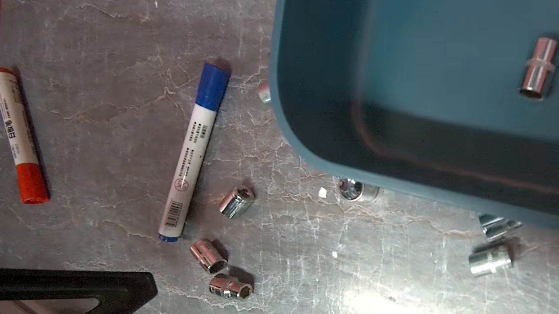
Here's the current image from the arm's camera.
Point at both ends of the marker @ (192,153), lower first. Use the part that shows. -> (167,241) and (217,67)
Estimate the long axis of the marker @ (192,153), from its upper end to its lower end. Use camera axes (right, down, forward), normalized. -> [-0.34, 0.93, 0.16]
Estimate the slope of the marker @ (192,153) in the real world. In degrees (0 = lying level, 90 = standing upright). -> 1°
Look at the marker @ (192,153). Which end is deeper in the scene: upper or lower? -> the lower end
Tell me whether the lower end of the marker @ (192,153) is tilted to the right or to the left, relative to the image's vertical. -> to the left
